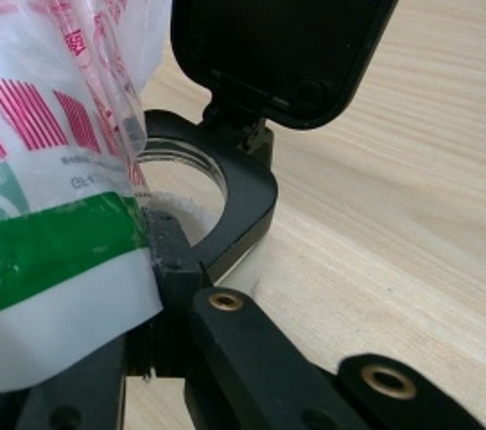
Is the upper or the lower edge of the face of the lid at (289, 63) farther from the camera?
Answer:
Lower
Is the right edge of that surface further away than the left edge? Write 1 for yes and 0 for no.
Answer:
0
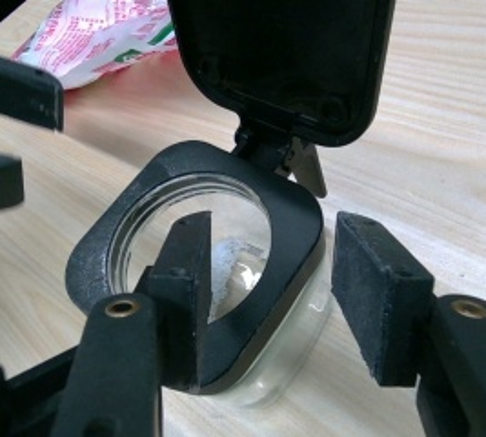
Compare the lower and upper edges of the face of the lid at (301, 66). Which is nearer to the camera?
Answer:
Upper
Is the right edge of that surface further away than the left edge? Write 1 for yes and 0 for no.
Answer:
0
